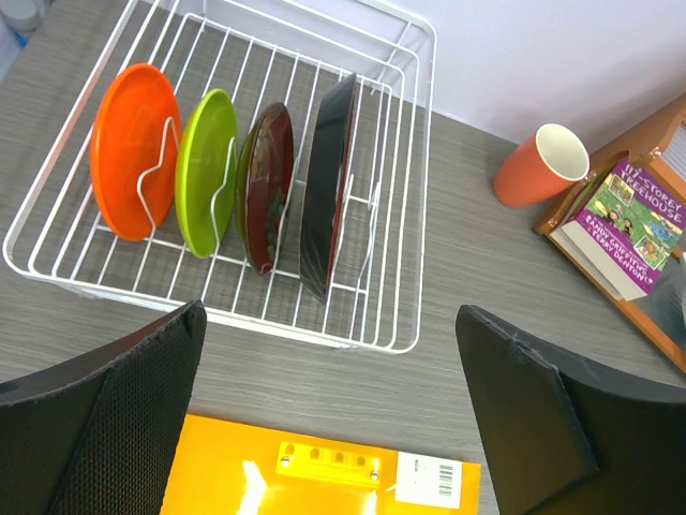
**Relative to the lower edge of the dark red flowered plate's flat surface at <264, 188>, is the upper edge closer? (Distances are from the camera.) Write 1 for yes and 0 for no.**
1

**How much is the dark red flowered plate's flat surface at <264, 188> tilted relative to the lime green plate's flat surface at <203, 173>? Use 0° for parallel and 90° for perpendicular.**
7°.

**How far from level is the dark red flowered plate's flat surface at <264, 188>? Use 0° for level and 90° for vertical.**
69°.

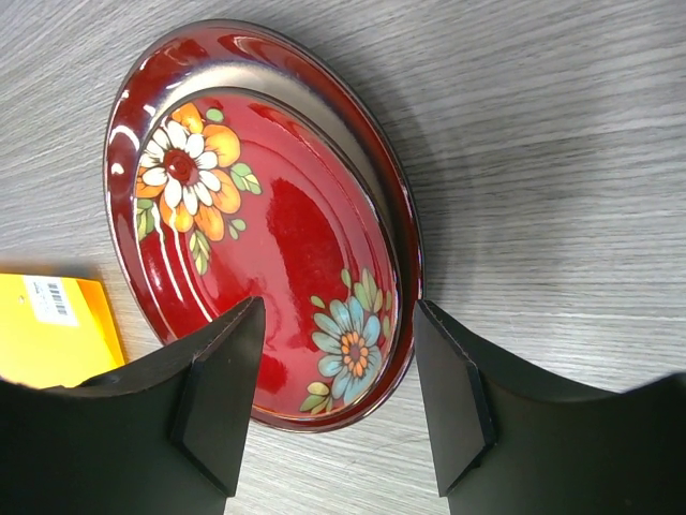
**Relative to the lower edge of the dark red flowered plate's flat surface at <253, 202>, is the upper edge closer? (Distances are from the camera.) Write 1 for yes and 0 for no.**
1

